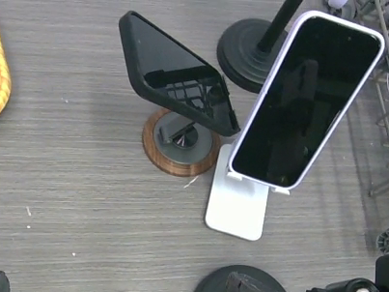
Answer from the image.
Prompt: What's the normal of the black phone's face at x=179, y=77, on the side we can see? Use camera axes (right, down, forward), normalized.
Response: (0.80, -0.40, -0.45)

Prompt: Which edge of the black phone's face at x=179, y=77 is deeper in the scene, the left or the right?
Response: right

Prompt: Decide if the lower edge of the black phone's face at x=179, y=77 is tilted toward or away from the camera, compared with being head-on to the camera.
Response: toward

